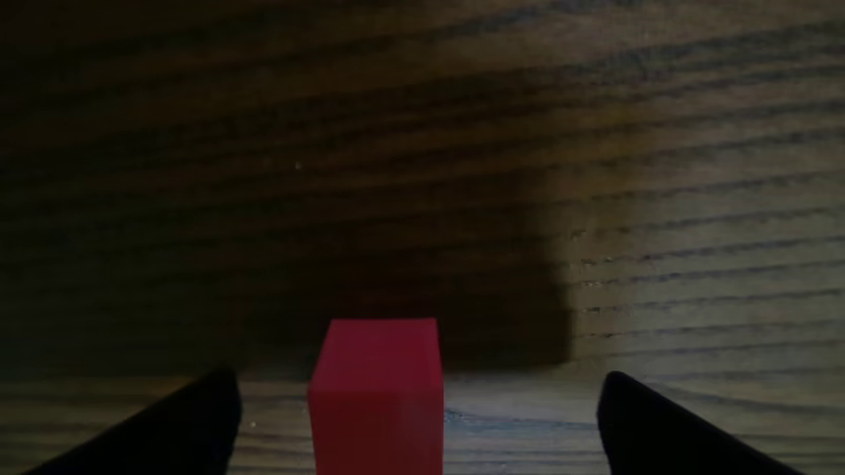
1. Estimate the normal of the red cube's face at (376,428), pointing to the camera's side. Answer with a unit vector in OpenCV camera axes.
[0.05, 0.24, -0.97]
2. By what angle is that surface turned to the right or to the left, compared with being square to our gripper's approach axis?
right by 3°
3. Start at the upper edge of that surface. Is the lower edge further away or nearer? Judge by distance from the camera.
further away
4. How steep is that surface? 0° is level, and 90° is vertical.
4°
